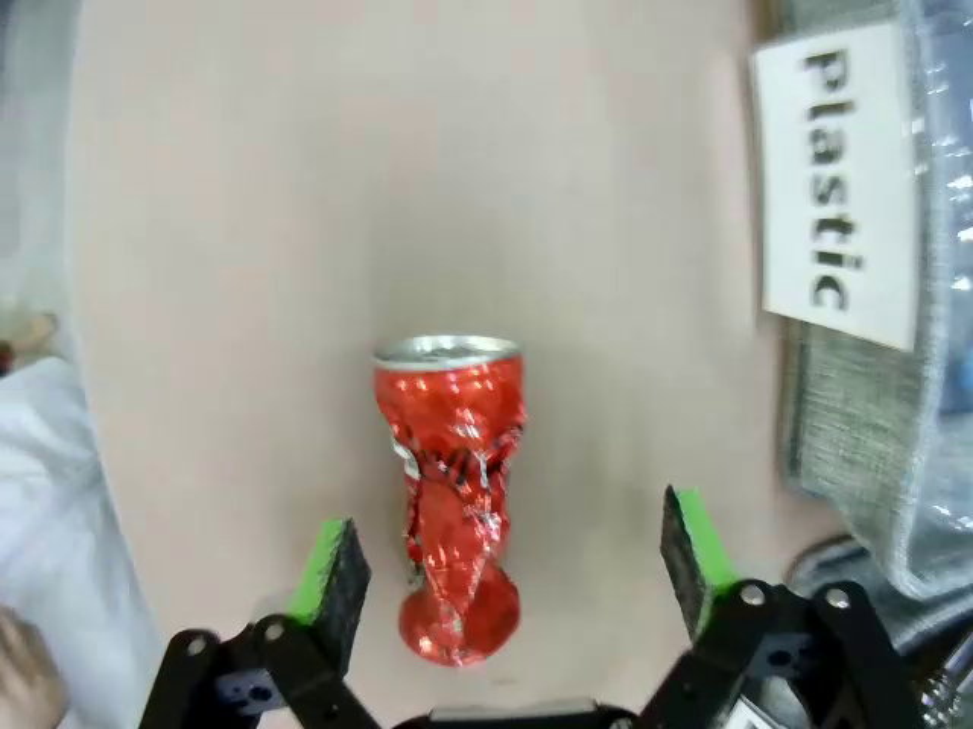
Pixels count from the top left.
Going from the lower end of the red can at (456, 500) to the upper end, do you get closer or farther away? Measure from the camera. closer
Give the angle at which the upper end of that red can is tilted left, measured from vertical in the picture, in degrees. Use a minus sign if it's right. 1
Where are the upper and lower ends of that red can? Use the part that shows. (453, 336) and (461, 664)
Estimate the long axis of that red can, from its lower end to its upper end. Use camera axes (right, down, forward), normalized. (0.00, -0.97, -0.26)
